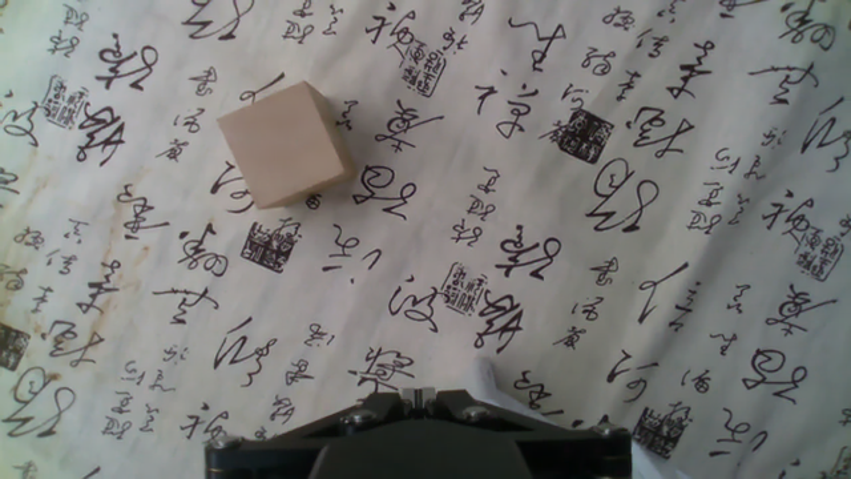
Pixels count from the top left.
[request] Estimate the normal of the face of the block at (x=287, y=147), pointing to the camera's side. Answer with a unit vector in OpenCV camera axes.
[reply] (-0.03, 0.12, -0.99)
